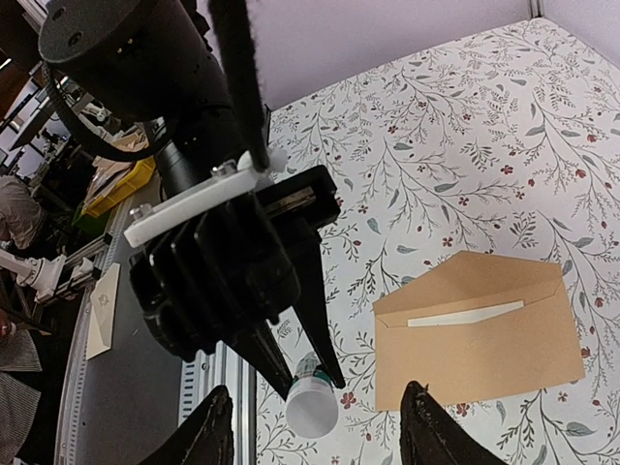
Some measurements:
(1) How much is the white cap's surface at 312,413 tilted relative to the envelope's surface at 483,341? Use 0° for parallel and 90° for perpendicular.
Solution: 31°.
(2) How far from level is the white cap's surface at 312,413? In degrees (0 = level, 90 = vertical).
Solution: 32°.
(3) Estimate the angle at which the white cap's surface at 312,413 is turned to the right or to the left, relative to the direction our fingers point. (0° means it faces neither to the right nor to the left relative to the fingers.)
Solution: 6° left.
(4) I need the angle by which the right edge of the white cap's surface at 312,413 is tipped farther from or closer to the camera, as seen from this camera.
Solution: 5° closer.
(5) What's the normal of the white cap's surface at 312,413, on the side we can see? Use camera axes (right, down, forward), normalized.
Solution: (-0.09, -0.19, -0.98)
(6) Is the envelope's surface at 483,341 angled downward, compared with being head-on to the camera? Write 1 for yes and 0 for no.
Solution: 0
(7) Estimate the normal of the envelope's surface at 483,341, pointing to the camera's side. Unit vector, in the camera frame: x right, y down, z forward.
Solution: (-0.45, -0.52, -0.73)
